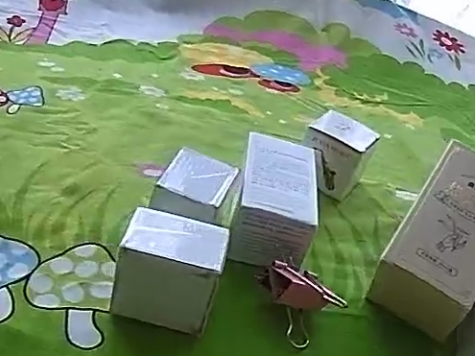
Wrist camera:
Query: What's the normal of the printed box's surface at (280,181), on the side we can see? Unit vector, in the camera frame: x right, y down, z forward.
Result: [0.24, -0.81, -0.54]
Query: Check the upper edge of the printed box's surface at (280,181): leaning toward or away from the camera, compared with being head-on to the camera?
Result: Away.
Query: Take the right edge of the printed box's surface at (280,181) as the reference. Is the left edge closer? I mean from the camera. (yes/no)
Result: Yes.
